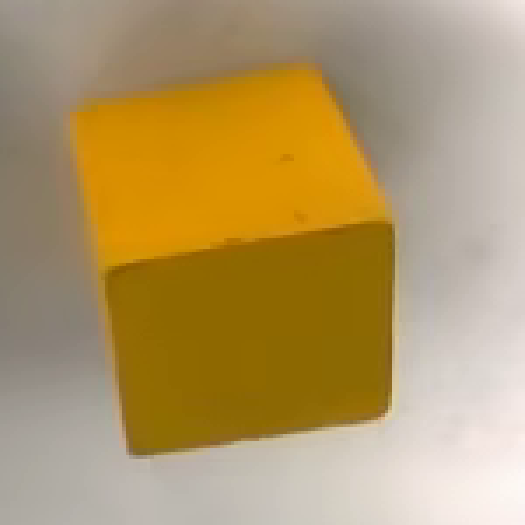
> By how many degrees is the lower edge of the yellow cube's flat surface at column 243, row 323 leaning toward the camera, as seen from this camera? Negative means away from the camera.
-38
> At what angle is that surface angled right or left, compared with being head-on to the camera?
right by 15 degrees
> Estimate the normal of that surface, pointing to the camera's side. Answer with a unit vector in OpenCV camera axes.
(0.22, 0.56, -0.80)
